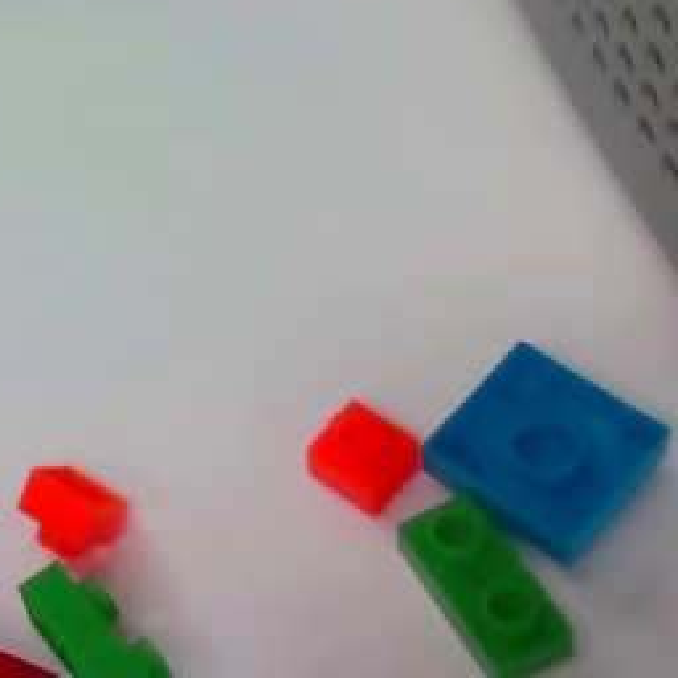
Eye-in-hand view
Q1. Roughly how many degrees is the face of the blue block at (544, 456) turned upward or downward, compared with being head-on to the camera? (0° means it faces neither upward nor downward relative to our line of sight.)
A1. upward by 30 deg

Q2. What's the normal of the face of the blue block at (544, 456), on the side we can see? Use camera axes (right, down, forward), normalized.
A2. (-0.06, -0.55, -0.83)

